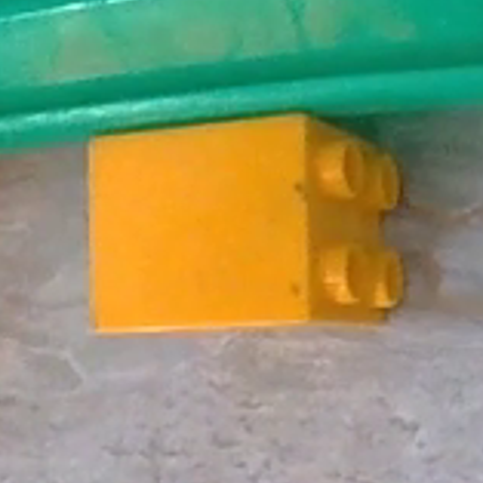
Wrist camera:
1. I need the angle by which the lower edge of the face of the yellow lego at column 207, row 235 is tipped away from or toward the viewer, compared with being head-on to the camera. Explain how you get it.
Normal (right, down, forward): (-0.45, -0.08, -0.89)
Result: 5° toward the viewer
